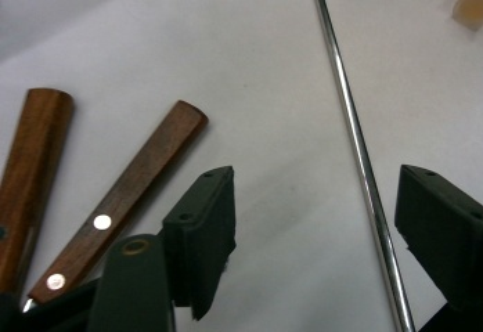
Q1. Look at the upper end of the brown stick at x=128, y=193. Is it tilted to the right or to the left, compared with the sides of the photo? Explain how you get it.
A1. Ends: upper x=194, y=107; lower x=41, y=304
Result: Right.

